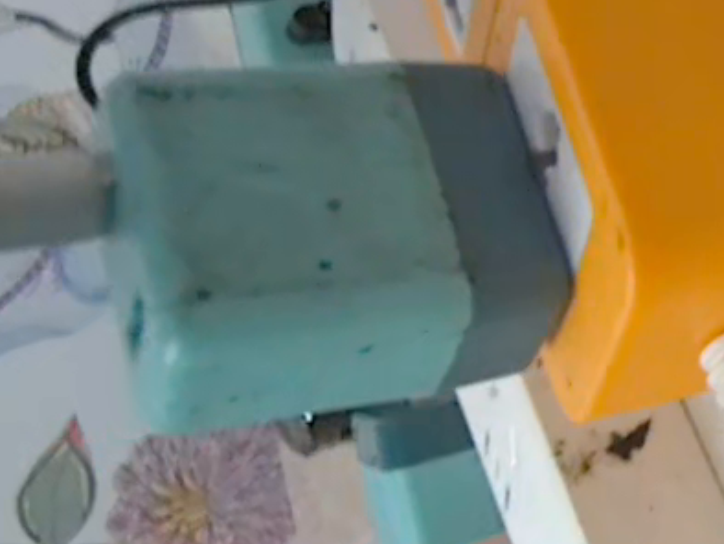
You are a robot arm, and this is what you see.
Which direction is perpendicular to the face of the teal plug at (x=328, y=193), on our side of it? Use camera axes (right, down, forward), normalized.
x=0.16, y=-0.49, z=-0.86

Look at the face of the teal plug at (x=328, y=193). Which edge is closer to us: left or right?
the left edge

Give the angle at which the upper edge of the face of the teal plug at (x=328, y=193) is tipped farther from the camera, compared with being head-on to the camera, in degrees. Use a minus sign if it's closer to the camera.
33

